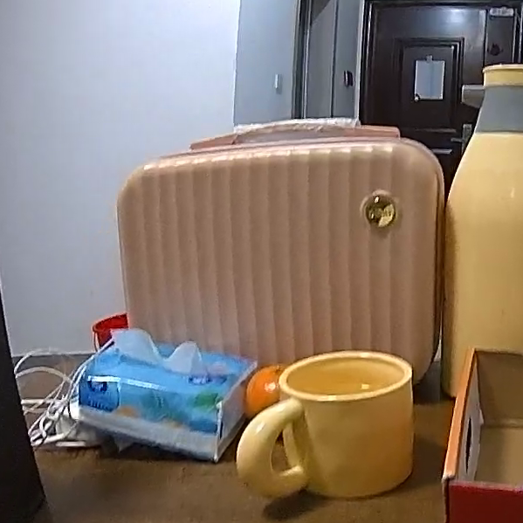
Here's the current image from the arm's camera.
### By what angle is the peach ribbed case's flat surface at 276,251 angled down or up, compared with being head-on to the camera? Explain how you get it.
Normal (right, down, forward): x=-0.30, y=0.16, z=-0.94
Result: 9° down

